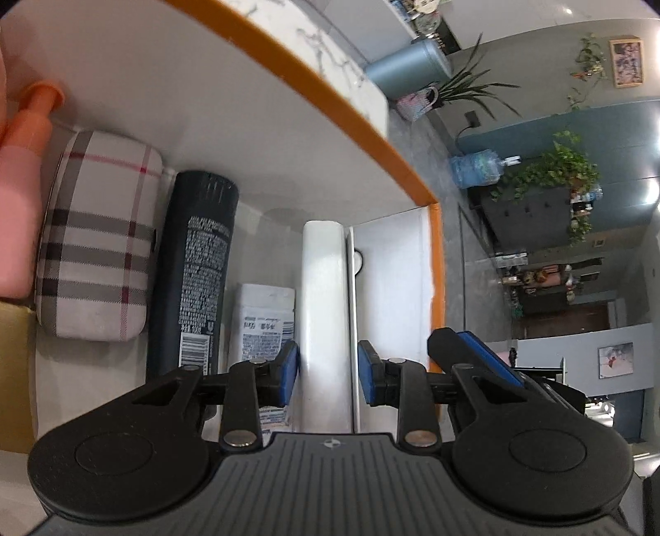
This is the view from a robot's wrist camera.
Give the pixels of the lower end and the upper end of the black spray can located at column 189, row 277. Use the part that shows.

column 182, row 385 and column 208, row 171

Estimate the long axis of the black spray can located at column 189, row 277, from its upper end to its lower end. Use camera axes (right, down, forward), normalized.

[-0.02, 0.96, -0.28]

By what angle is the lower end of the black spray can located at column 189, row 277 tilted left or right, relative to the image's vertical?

7° left

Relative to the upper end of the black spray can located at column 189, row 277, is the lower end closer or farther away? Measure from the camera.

closer

